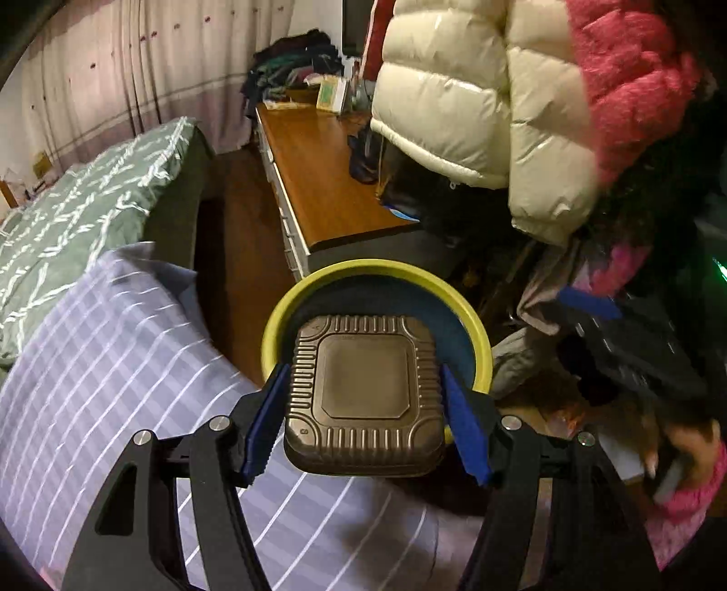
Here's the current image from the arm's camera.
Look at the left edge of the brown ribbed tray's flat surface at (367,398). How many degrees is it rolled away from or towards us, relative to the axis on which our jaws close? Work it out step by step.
Normal (right, down, forward): (0.00, -0.65, -0.76)
Line between the fingertips: (1.00, 0.01, 0.02)
Result: 1° away
